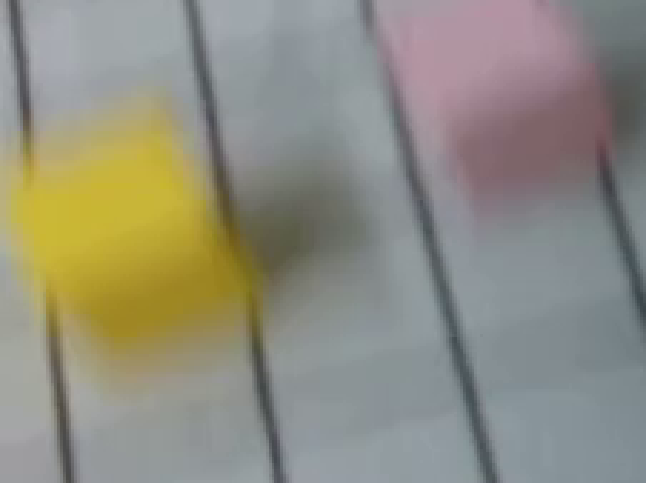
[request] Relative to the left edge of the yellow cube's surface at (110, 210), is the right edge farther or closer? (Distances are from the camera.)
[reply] closer
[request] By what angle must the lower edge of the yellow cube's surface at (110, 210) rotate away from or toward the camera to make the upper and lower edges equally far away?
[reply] turn it 35 degrees away from the camera
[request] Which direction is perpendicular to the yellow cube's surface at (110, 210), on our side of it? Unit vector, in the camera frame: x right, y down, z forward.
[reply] x=-0.27, y=-0.53, z=-0.80
